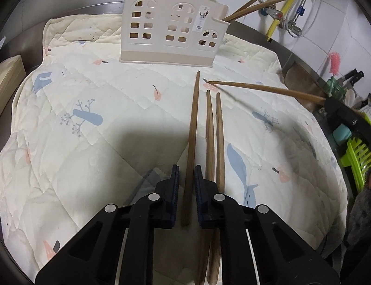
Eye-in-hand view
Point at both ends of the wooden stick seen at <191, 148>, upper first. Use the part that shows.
<197, 70> and <184, 226>
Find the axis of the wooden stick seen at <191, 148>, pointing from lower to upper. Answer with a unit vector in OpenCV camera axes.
[0.09, -0.83, 0.55]
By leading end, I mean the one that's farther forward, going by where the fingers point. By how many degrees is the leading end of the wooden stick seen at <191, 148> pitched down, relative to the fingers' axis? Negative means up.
-37
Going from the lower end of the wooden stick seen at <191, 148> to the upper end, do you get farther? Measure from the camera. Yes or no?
Yes
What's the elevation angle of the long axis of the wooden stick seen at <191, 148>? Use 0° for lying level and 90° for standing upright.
1 deg
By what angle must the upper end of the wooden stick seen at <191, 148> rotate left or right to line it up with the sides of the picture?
Turn it 5 deg left
